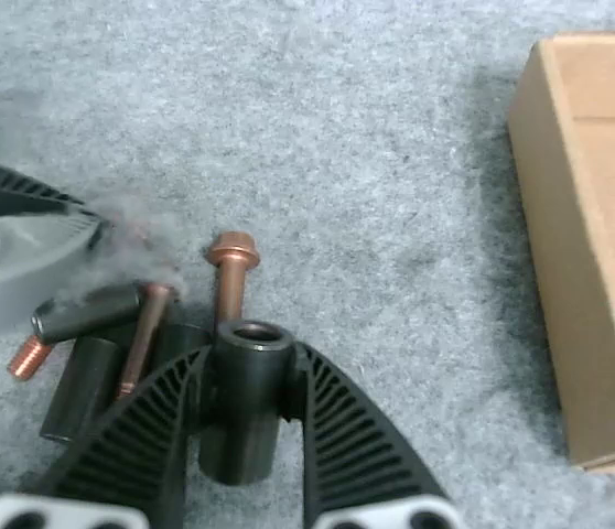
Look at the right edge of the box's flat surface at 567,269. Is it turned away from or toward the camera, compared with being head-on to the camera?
Toward the camera.
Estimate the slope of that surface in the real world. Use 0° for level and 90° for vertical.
88 degrees.
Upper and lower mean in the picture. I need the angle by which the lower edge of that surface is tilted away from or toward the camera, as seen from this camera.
5 degrees toward the camera.
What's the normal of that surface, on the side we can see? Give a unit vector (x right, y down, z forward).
[-1.00, -0.04, 0.04]
